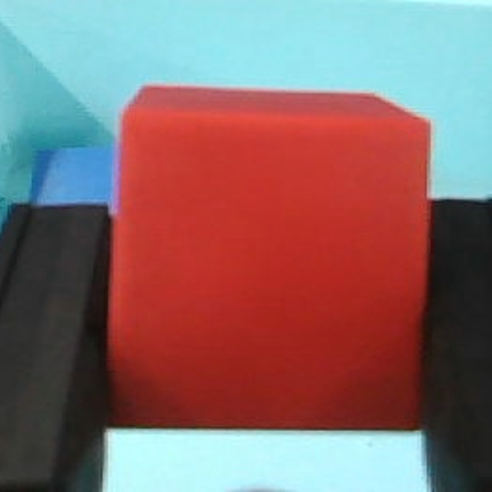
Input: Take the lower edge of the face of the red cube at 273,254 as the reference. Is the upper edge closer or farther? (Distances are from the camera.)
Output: closer
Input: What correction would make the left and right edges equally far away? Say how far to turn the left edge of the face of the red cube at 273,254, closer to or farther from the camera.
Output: turn it farther from the camera by 6 degrees
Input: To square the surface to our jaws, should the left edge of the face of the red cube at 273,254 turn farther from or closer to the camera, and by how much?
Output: turn it farther from the camera by 4 degrees
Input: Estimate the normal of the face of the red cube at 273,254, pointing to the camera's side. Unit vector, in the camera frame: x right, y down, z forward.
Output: x=0.07, y=0.40, z=-0.91
